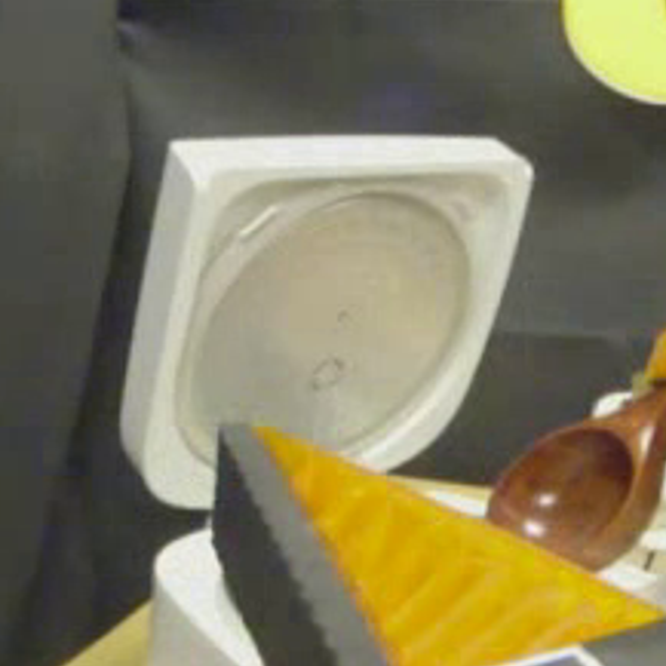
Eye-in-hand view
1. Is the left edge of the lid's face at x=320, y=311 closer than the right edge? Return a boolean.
True
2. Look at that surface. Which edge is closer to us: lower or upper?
Upper
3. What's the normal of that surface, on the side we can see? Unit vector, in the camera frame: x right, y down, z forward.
x=0.53, y=0.45, z=-0.72
